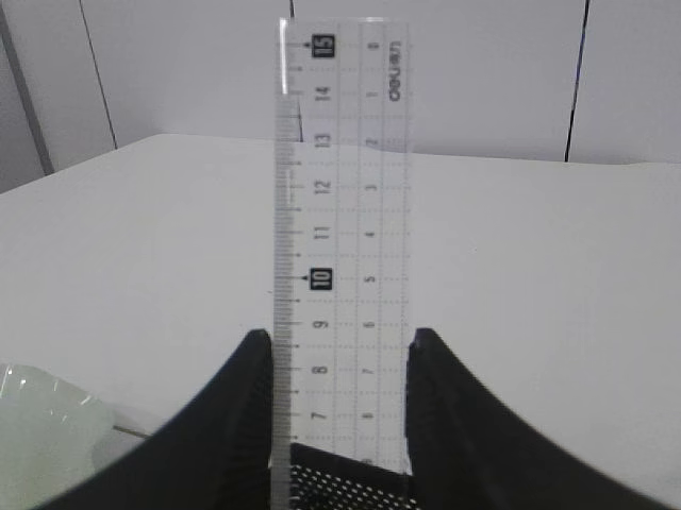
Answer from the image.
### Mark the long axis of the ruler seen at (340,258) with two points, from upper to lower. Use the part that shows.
(333,19) and (347,508)

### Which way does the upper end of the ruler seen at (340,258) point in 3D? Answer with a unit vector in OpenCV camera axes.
(-0.03, -0.99, -0.13)

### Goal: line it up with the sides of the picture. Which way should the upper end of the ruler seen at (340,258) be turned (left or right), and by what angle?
turn it 2° right

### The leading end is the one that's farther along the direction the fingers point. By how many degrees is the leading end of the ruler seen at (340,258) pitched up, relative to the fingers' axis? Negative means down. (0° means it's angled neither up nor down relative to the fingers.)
71

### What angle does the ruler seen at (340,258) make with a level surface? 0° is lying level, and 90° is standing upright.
69°

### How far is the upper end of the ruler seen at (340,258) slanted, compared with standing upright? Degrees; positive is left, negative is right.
-2

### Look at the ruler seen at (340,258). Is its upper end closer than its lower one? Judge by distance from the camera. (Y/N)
Y

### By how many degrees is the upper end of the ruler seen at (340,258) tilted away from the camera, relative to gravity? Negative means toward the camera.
21

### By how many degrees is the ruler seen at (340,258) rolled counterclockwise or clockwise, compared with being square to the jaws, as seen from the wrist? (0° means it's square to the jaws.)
2° counterclockwise

